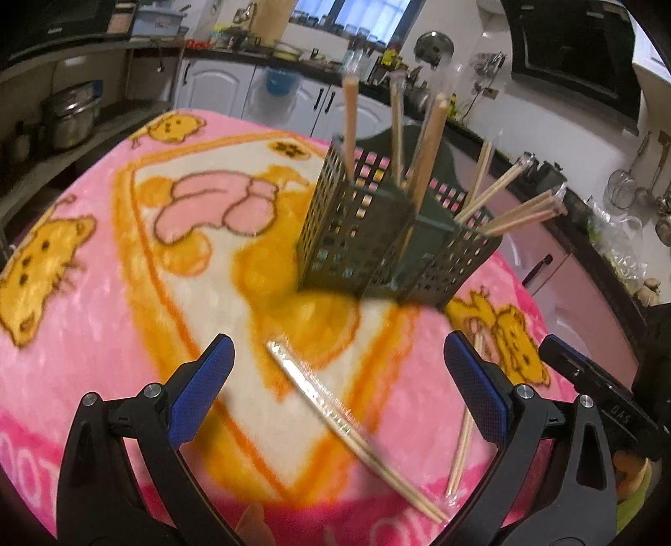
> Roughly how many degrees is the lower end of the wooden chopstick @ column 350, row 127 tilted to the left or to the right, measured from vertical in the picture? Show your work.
Ends: lower column 348, row 180; upper column 351, row 75
Result: 1° left
